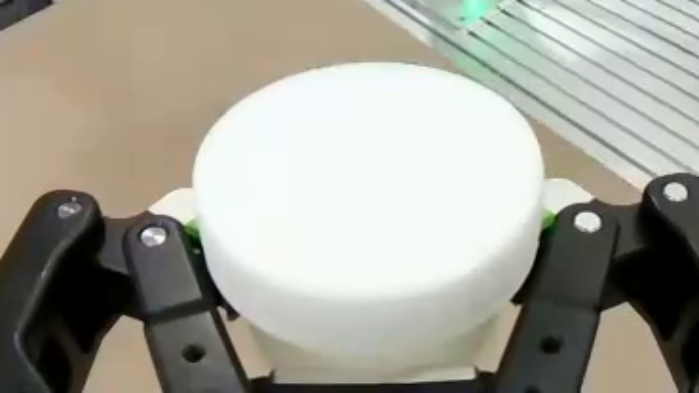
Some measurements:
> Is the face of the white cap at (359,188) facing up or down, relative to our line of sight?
up
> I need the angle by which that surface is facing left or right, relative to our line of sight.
10 degrees left
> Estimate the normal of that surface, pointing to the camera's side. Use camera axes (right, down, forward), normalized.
x=-0.15, y=-0.65, z=-0.75
